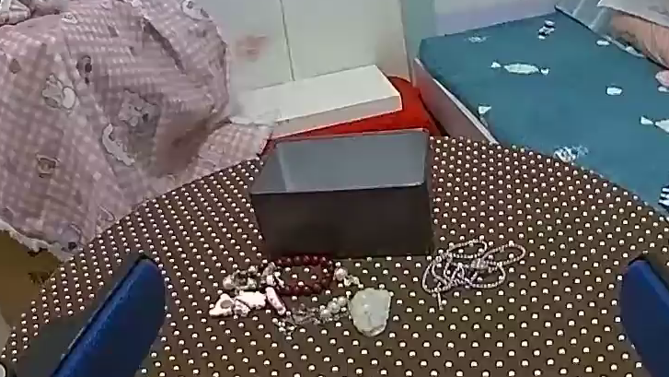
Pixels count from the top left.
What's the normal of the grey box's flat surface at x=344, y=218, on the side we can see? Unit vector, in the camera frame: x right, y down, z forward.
[-0.17, 0.53, -0.83]
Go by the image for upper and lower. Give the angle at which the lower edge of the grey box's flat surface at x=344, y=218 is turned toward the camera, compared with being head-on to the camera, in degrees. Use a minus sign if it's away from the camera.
-35
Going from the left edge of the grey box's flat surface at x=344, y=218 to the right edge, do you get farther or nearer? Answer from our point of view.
Nearer.
